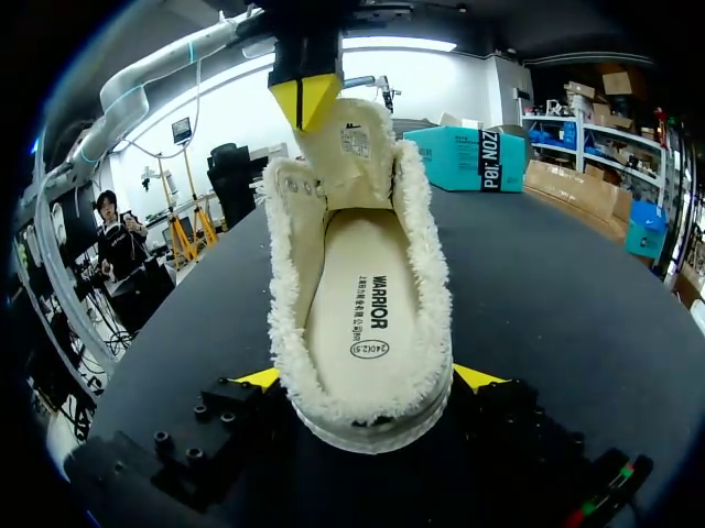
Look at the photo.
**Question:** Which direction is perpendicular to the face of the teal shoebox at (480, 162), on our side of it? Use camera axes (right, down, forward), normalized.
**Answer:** (0.06, 0.49, -0.87)

